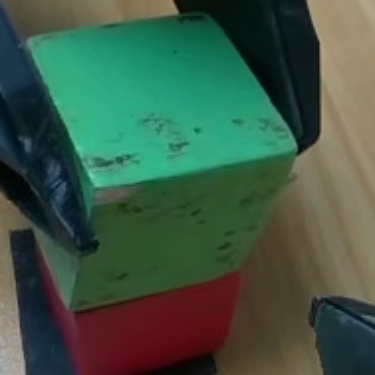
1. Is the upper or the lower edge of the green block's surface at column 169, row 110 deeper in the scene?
Upper
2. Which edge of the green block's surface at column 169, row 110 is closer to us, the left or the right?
Left
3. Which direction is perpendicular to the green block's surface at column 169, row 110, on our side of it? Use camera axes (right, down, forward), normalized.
[0.20, -0.62, -0.75]
